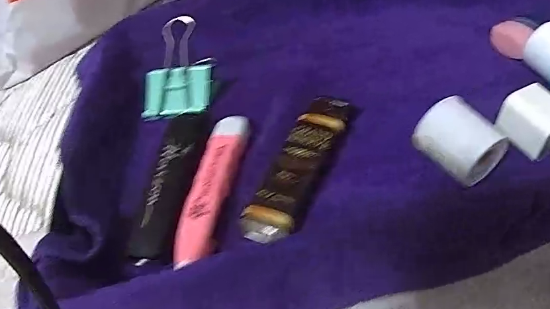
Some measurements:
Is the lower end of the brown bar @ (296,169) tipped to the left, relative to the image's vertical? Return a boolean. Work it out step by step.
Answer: Ends: lower (261,245); upper (337,95)
Result: true
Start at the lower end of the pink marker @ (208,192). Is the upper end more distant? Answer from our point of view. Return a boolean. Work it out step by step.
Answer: Ends: upper (238,115); lower (184,272)
Axis, lower to upper (right, down, forward): [0.23, -0.75, 0.62]
Result: true
